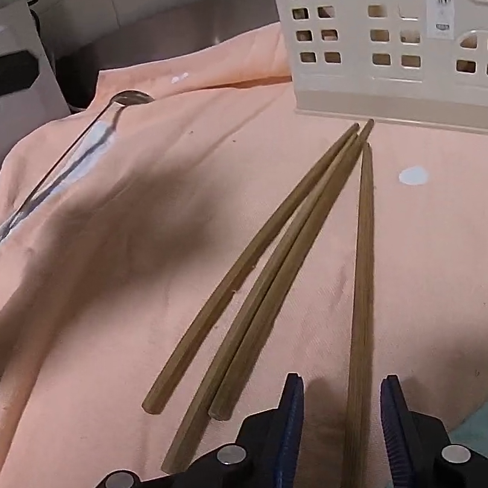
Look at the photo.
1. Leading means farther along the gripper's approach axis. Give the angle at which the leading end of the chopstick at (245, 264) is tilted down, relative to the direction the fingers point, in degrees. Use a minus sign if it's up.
-39
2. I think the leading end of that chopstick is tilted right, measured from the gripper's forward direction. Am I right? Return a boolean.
True
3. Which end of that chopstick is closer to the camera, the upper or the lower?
The lower end
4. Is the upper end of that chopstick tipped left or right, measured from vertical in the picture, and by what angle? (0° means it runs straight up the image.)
36° right
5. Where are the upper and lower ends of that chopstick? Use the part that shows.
(356, 124) and (147, 412)
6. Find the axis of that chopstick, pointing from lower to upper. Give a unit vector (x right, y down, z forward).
[0.53, -0.68, 0.52]
